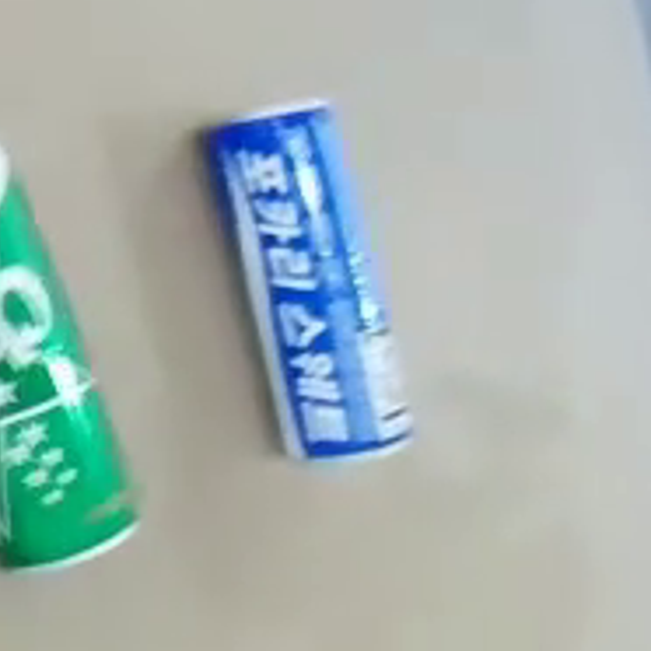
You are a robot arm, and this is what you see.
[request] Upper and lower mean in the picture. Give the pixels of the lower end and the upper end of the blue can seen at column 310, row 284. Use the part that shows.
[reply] column 355, row 459 and column 254, row 113
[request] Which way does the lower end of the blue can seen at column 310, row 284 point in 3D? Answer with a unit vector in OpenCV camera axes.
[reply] [0.24, 0.97, 0.11]
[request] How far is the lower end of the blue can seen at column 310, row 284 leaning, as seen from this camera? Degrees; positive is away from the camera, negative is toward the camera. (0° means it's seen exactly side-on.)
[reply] 4
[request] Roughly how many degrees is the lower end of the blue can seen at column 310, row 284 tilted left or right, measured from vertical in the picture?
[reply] Right by 16°
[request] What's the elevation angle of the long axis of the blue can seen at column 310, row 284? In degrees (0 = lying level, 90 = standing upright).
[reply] 2°
